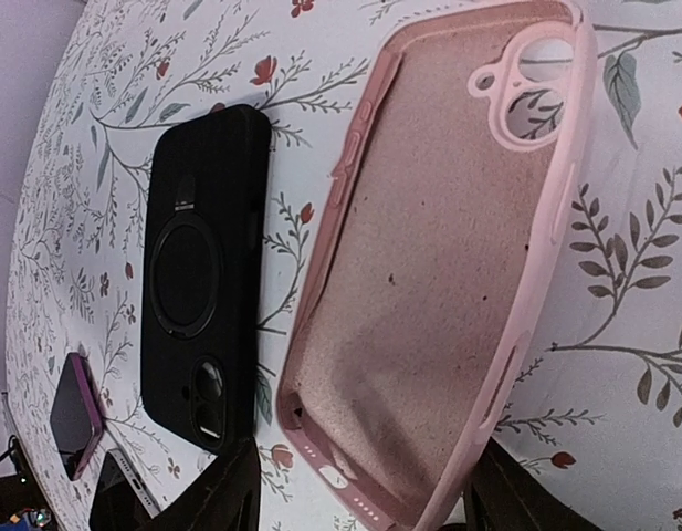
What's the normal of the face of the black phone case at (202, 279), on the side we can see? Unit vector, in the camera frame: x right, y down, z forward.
[-0.48, -0.06, -0.87]

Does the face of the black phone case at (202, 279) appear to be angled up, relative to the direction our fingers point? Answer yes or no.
yes

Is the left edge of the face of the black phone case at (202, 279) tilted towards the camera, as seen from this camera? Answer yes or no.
no

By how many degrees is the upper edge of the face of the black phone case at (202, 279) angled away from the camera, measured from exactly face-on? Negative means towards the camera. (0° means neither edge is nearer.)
3

